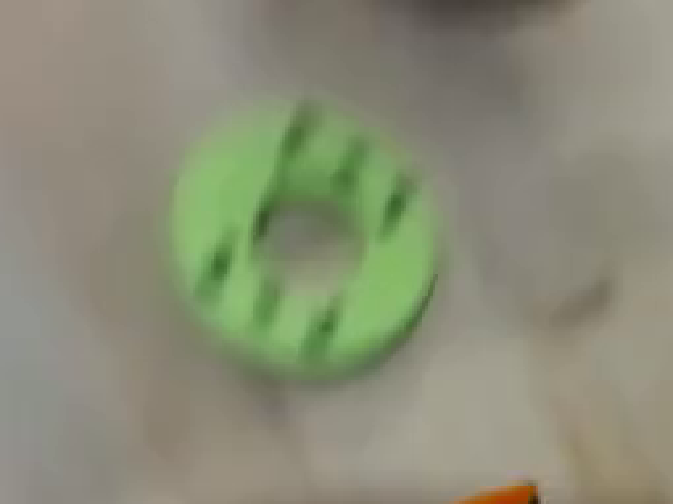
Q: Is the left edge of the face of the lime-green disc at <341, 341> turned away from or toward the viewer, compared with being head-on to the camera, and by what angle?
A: Toward the viewer by 2°
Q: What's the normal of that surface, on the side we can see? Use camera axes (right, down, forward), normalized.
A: (0.03, -0.11, -0.99)
